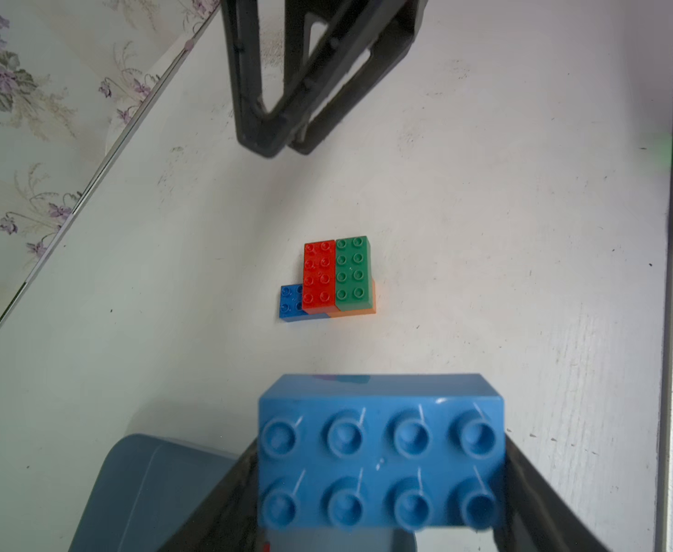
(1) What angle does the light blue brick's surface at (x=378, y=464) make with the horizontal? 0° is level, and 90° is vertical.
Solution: 24°
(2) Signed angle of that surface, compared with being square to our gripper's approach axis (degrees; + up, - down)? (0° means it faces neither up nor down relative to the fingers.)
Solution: 26
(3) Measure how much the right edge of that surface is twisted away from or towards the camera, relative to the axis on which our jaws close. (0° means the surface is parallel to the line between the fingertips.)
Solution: away from the camera by 1°
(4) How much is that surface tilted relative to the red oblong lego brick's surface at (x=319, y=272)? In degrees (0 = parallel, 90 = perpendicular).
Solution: 21°
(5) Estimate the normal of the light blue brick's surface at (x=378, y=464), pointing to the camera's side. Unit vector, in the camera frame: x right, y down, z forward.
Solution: (-0.14, 0.02, -0.99)
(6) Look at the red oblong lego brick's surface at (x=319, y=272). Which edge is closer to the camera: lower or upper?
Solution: the lower edge
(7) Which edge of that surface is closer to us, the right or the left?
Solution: the right edge
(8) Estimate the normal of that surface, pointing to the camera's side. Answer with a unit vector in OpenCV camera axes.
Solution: (-0.28, -0.31, -0.91)
